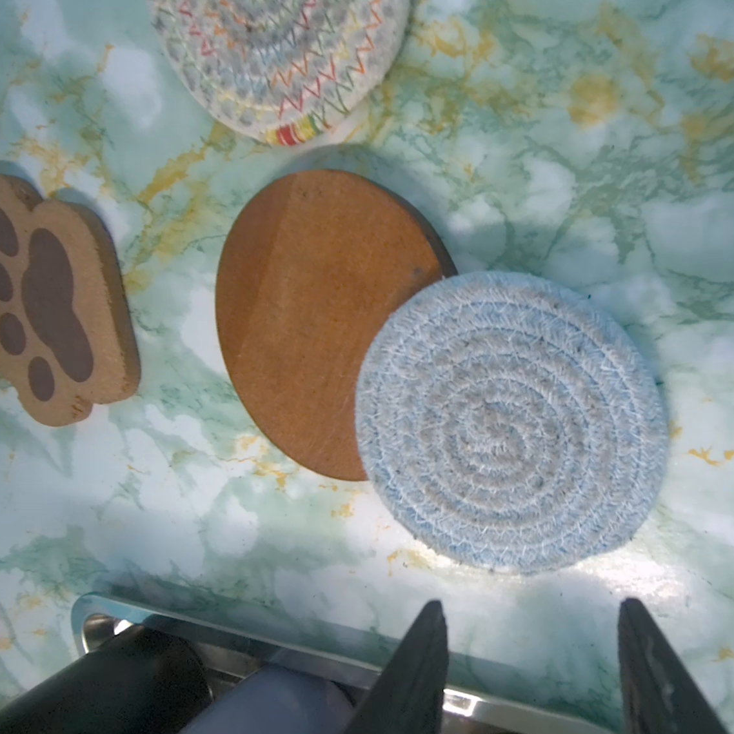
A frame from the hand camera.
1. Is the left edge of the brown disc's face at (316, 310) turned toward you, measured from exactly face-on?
no
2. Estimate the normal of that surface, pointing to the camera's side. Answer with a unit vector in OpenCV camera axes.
(-0.58, 0.20, -0.79)
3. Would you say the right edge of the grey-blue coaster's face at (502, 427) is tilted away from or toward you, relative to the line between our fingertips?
toward me
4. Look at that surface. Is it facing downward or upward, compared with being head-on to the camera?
downward
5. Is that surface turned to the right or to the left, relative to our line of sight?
to the left
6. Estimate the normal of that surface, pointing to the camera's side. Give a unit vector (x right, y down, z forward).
(-0.47, 0.26, -0.84)
